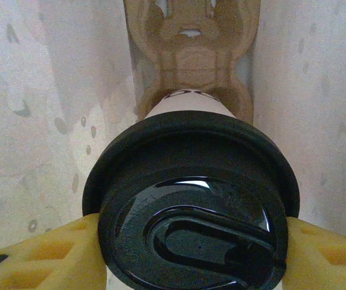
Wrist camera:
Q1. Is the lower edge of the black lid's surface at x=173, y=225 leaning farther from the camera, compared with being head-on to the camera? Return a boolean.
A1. true

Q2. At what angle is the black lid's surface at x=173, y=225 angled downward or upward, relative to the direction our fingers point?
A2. 4° up

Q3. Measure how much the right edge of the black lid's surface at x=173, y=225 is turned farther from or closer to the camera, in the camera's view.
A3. 4° closer

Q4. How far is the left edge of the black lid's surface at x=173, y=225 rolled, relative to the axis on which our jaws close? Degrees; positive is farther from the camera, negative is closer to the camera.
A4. -2

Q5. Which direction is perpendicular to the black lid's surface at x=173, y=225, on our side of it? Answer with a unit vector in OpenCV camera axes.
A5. (-0.06, 0.39, -0.92)

